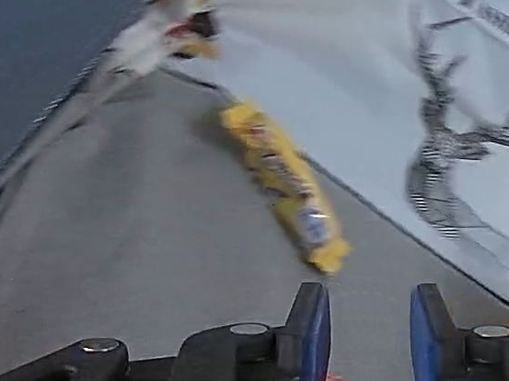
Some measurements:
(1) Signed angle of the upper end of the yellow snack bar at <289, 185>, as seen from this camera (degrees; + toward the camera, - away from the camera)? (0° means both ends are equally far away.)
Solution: 2
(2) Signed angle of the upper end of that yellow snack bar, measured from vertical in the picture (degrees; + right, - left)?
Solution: -31
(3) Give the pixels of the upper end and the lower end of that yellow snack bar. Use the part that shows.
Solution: <238, 100> and <340, 269>
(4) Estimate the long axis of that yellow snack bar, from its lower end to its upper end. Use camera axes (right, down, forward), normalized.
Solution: (-0.52, -0.86, -0.01)
